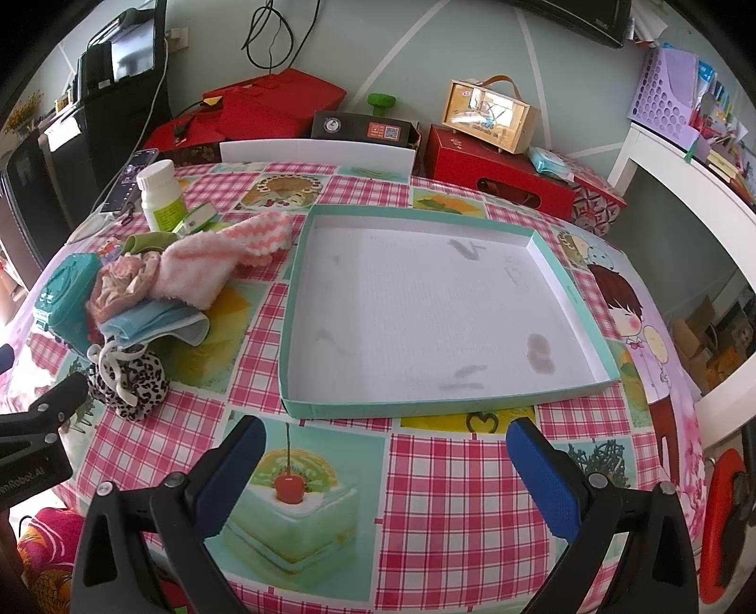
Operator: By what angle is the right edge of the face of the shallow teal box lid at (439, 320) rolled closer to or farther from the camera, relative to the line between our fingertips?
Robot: farther from the camera by 7 degrees
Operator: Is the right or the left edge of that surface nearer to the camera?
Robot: the left edge
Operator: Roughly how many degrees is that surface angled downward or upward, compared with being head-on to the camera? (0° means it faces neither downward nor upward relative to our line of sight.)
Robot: upward by 40 degrees
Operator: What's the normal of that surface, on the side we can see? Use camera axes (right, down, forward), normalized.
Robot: x=0.10, y=-0.66, z=-0.75
